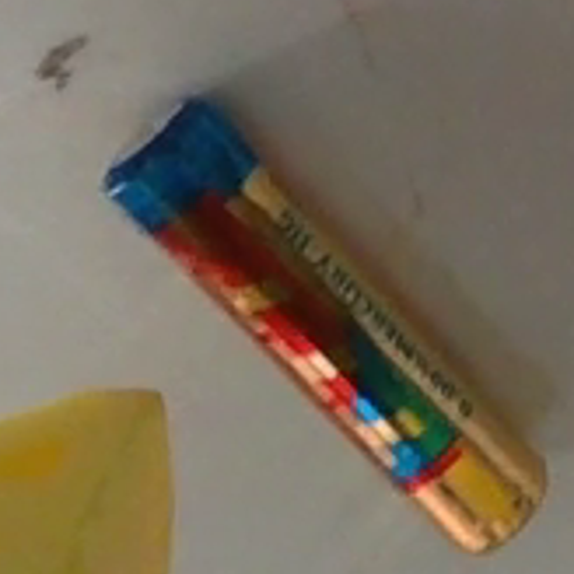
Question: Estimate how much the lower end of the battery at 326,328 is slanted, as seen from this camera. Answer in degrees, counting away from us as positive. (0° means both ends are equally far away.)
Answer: 23

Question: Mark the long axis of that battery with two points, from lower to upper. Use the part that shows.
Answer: 517,530 and 146,136

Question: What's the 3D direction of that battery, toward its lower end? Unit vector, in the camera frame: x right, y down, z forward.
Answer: (0.65, 0.68, 0.34)

